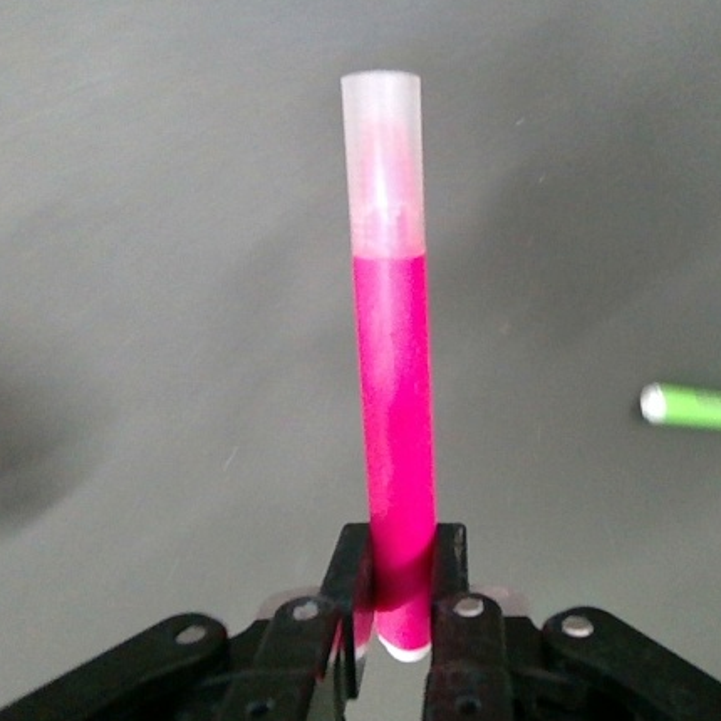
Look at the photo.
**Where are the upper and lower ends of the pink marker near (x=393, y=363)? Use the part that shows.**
(x=375, y=72) and (x=411, y=660)

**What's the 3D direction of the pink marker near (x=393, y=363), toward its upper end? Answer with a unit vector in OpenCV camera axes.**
[-0.07, -0.97, -0.25]

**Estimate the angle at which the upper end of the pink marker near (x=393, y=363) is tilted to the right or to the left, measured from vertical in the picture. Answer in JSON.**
{"direction": "left", "degrees": 3}

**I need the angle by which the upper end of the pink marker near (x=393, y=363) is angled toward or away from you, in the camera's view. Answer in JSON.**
{"direction": "toward", "degrees": 18}

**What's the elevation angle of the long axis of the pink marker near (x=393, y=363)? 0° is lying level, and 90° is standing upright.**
10 degrees

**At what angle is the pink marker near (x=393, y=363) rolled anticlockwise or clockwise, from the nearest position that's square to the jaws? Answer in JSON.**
{"direction": "anticlockwise", "degrees": 1}

